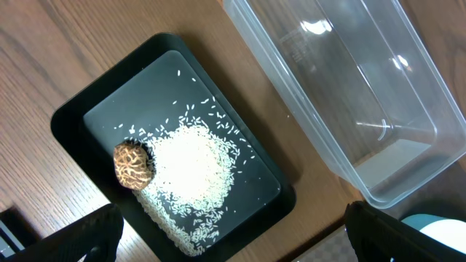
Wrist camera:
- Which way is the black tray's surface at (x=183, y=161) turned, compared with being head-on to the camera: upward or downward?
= Down
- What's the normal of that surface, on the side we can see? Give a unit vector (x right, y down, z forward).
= x=0.06, y=0.07, z=-1.00
